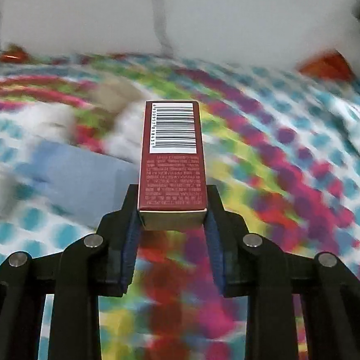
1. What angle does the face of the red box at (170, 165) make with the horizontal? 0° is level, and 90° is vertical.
7 degrees
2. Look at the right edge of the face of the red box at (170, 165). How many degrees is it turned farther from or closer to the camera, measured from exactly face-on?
4 degrees closer to the camera
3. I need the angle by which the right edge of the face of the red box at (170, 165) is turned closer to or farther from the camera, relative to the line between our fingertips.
4 degrees closer to the camera
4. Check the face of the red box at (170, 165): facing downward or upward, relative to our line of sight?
upward
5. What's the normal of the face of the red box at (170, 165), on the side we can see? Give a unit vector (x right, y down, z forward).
[-0.03, -0.46, -0.89]
